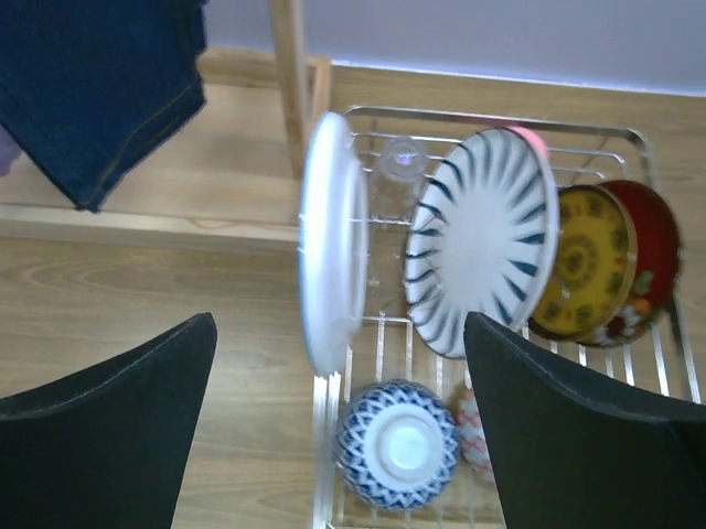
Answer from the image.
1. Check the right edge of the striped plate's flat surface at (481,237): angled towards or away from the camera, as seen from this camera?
towards the camera
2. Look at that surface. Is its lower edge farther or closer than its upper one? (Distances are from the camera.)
closer
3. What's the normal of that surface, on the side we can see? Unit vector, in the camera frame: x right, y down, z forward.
[-0.93, -0.17, -0.32]
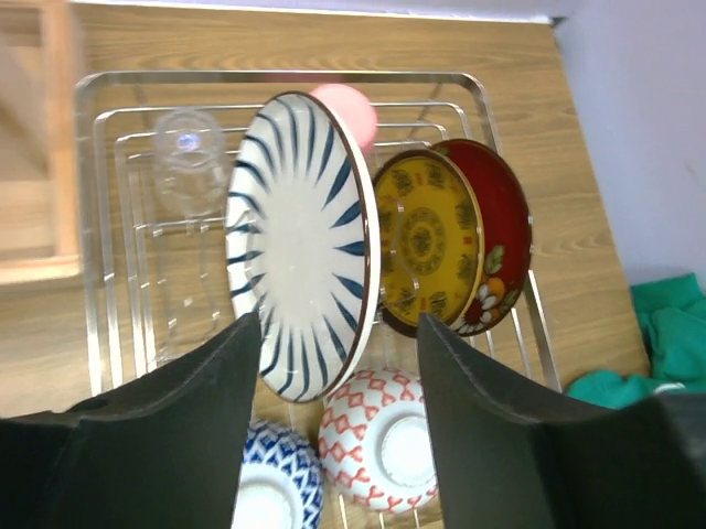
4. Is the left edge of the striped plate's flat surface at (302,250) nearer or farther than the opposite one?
farther
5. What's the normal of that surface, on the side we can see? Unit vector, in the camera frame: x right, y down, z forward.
[-0.82, 0.05, -0.56]
